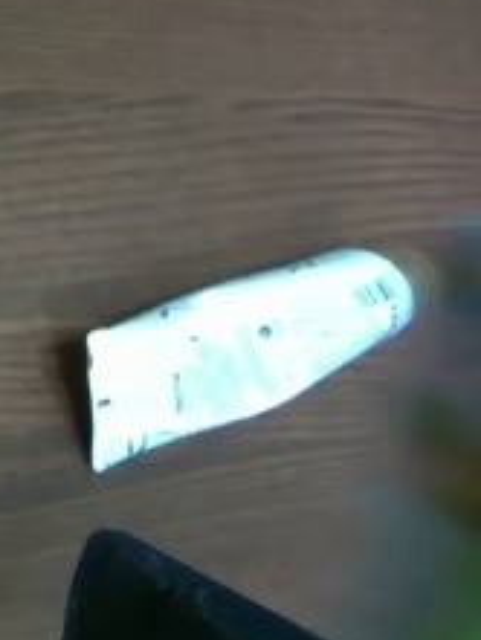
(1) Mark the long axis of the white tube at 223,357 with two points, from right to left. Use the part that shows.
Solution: 404,275 and 69,428
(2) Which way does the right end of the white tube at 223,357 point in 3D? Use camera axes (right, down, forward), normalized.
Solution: (0.64, -0.36, 0.67)
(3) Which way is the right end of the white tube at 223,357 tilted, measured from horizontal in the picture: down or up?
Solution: Up.
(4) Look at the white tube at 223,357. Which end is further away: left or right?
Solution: Right.
